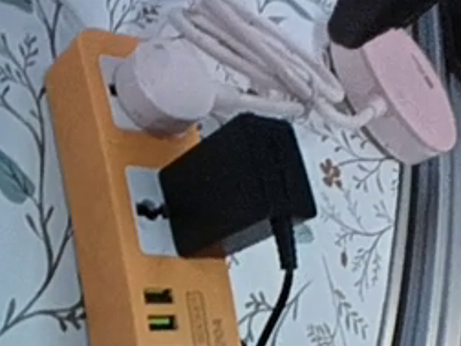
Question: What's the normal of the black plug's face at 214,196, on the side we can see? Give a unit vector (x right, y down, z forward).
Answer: x=-0.62, y=-0.07, z=-0.78

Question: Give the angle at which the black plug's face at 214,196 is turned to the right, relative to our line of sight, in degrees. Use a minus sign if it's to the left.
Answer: -40

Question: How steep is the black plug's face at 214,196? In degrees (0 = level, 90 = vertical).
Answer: 81 degrees.

